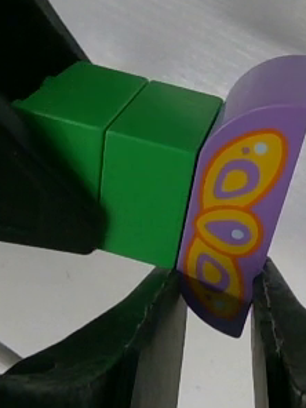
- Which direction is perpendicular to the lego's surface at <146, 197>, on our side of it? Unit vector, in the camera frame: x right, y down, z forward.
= x=-0.26, y=0.51, z=-0.82
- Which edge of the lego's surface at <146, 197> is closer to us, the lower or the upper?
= upper
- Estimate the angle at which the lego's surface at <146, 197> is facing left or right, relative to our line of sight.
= 18 degrees left
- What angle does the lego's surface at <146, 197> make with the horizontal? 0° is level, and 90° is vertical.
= 20 degrees
